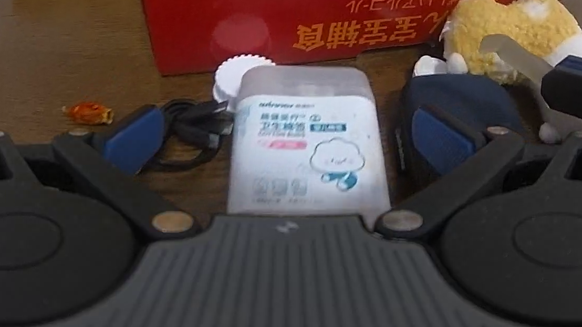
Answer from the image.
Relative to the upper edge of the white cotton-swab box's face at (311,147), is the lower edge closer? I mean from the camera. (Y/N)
Y

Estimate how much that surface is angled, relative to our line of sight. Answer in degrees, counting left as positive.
-5

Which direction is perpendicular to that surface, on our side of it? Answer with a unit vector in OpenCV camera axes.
x=0.03, y=-0.51, z=-0.86

